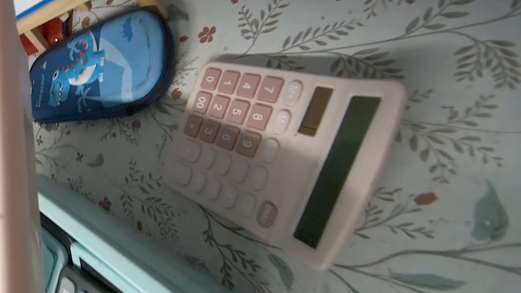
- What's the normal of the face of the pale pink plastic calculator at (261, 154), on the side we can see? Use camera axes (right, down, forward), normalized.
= x=-0.41, y=-0.16, z=-0.90
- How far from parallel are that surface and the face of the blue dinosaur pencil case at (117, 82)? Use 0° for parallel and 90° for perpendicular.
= 16°
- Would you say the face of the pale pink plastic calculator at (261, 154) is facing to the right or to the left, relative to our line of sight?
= to the left
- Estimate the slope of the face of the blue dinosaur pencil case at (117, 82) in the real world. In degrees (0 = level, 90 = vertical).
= 9°
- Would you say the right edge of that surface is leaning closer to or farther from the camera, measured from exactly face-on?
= closer to the camera
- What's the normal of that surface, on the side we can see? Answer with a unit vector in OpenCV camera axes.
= x=-0.20, y=0.01, z=-0.98
